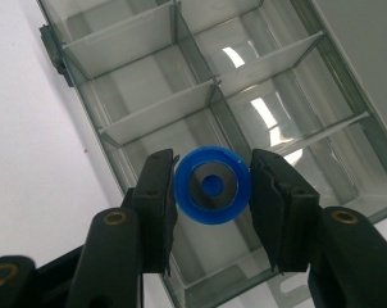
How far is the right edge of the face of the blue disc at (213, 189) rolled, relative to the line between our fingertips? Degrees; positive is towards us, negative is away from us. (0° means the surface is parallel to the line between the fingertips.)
2
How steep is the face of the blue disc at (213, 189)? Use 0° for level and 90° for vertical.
6°.
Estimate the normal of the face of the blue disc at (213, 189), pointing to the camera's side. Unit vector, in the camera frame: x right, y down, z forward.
x=-0.01, y=-0.02, z=-1.00
